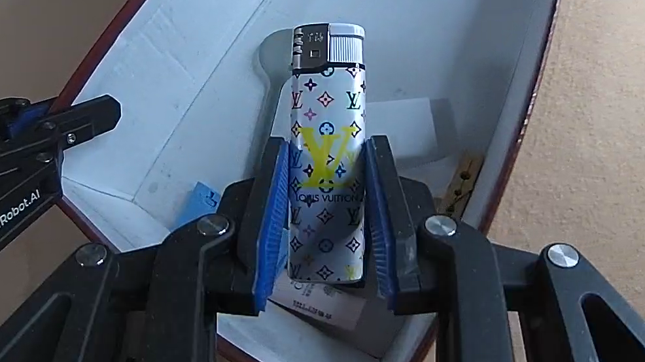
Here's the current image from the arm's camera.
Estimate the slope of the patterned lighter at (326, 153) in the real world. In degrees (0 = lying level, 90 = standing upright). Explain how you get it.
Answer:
Ends: upper (329, 23); lower (323, 283)
Axis, lower to upper (right, down, forward): (0.03, -1.00, -0.04)
Up: (-0.16, -0.20, -0.97)
Result: 13 degrees.
